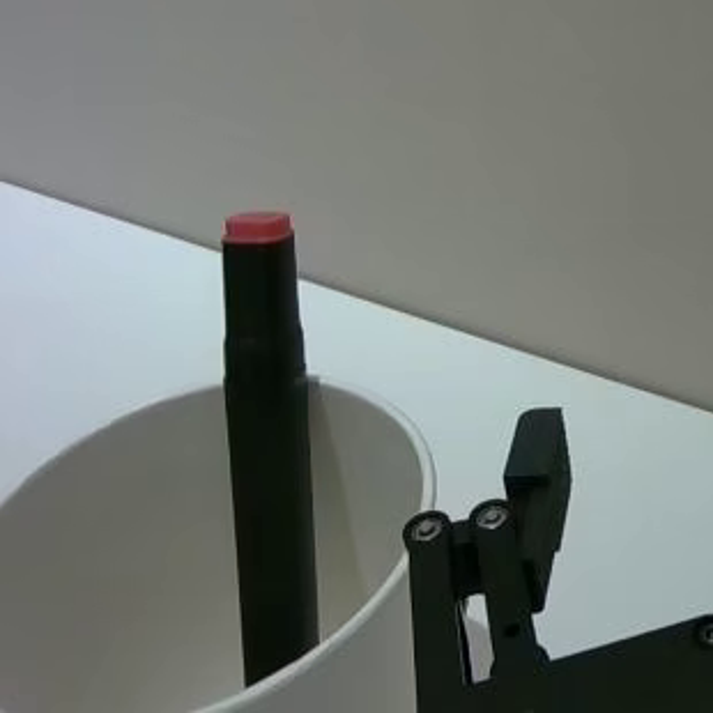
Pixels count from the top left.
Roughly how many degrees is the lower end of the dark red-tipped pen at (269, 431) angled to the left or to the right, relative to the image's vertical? right by 4 degrees
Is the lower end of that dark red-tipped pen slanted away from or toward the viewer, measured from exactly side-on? away
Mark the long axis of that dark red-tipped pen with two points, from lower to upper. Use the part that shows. (284, 673) and (255, 212)
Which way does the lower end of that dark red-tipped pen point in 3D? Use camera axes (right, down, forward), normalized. [0.07, 0.94, 0.34]
